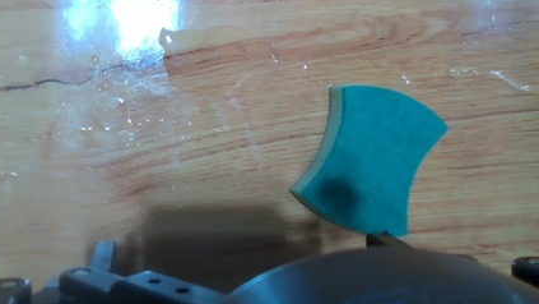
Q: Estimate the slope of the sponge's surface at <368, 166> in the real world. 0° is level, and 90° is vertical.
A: 7 degrees.
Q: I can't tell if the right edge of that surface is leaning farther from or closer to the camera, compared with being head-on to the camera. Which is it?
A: Farther.
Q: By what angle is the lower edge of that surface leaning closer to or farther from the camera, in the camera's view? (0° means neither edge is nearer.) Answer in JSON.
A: {"direction": "farther", "degrees": 8}
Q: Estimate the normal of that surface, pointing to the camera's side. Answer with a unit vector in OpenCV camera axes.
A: x=0.09, y=0.12, z=-0.99
